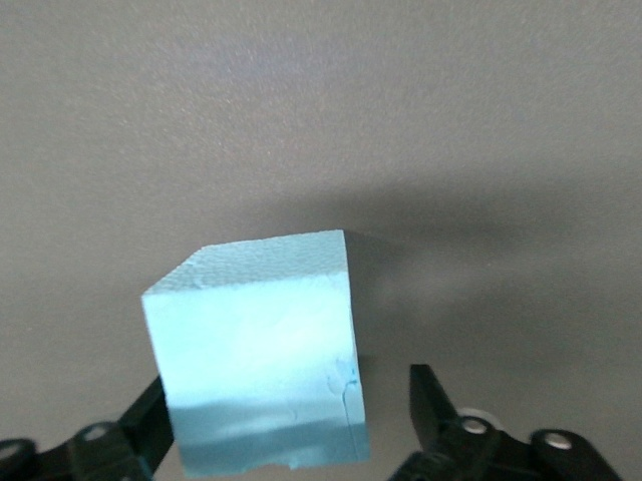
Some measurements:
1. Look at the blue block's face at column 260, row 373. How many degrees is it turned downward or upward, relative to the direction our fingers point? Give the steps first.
Normal (right, down, forward): x=-0.04, y=0.19, z=-0.98
Fingers: x=0.01, y=-0.08, z=1.00
Result: down by 7°
